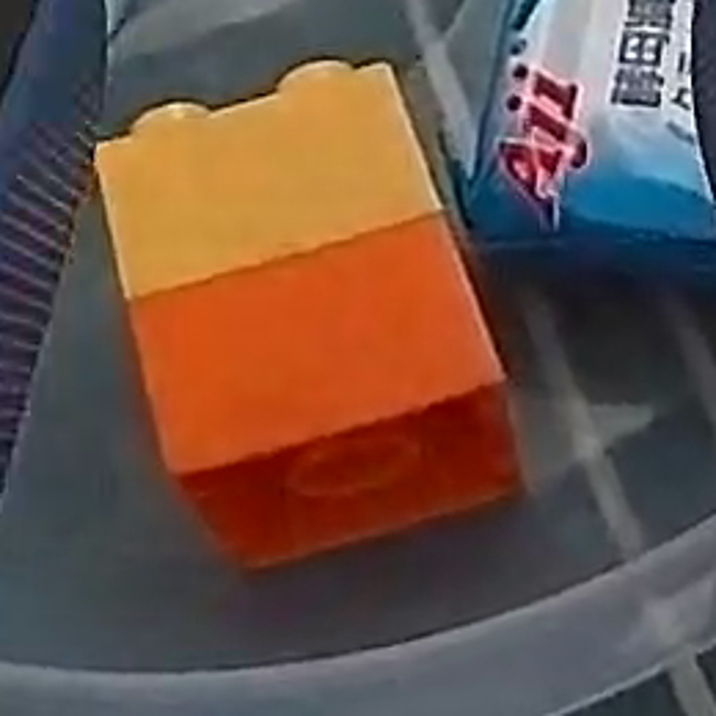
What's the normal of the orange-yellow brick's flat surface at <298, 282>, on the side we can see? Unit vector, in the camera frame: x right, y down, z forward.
x=-0.14, y=-0.39, z=-0.91

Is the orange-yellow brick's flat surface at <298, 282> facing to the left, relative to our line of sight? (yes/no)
yes

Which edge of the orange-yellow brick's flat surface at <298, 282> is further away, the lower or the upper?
upper

